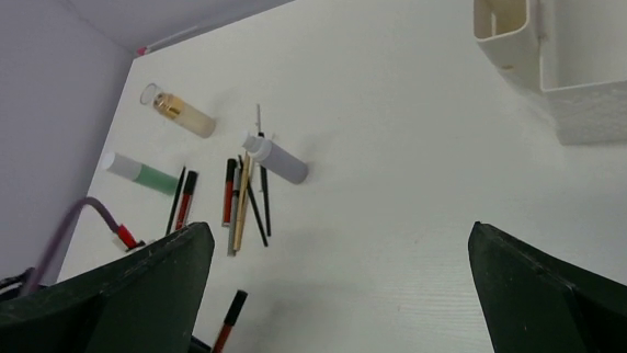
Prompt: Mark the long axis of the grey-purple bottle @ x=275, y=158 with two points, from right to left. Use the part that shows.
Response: x=306, y=178 and x=244, y=139

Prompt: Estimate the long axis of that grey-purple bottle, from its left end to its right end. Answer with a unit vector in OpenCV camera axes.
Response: [0.61, 0.40, 0.68]

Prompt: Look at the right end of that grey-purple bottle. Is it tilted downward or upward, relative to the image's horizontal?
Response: down

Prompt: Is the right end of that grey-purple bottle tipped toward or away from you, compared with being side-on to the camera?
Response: away

